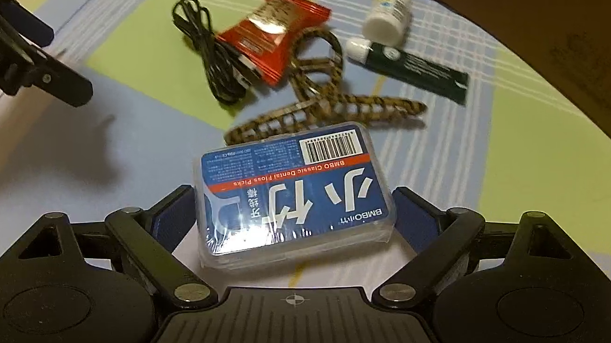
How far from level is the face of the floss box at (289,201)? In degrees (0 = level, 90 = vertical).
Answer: 2°
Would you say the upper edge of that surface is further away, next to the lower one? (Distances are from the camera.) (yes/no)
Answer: yes
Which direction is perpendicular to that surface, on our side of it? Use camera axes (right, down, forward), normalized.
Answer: [-0.01, -0.39, -0.92]
